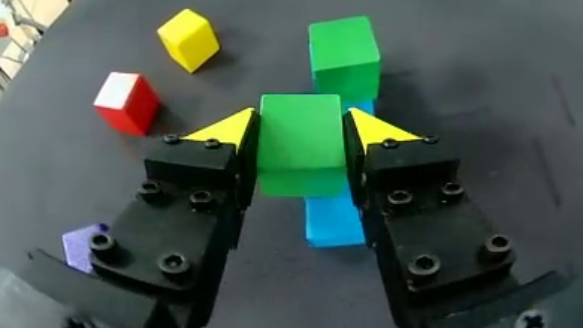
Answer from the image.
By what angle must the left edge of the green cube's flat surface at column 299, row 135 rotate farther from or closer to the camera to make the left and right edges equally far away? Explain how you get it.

Normal (right, down, forward): (-0.12, -0.41, -0.90)
Result: turn it closer to the camera by 7 degrees

